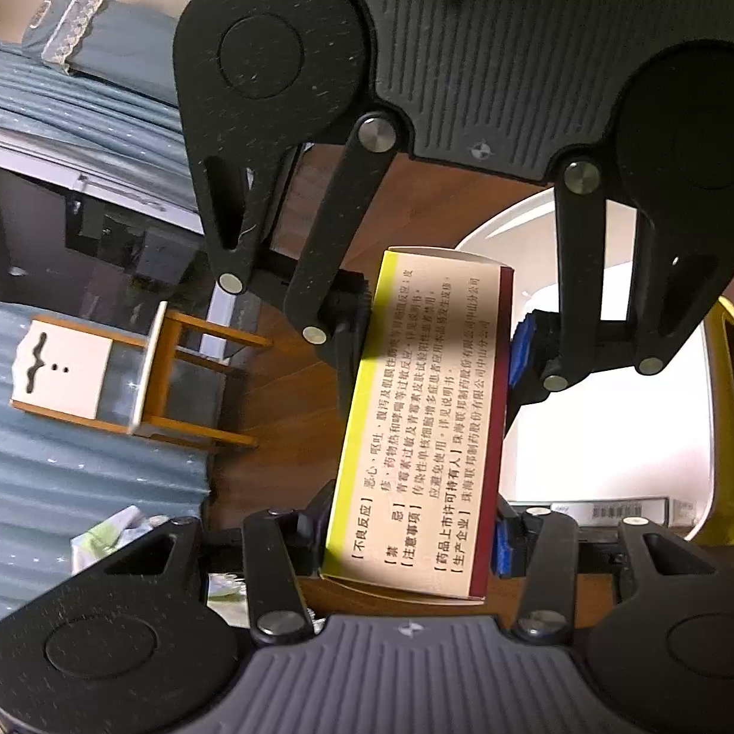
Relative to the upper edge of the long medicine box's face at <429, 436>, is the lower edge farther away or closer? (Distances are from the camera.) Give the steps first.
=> Normal (right, down, forward): (-0.14, -0.36, -0.92)
Result: closer
